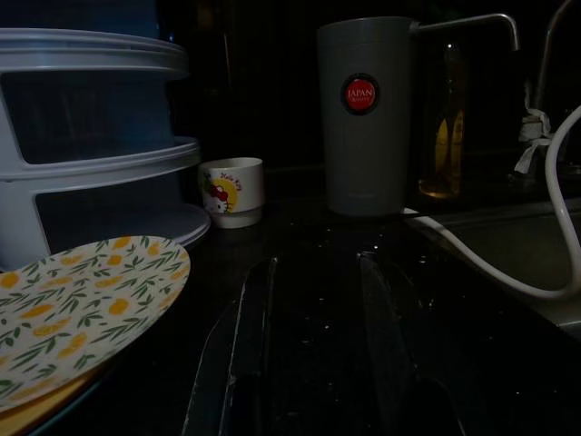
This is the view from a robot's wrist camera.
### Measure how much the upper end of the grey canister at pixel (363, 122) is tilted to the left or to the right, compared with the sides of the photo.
1° left

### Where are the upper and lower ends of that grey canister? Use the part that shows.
(361, 18) and (365, 215)

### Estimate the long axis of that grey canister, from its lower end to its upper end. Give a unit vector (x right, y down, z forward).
[-0.09, -0.93, -0.36]

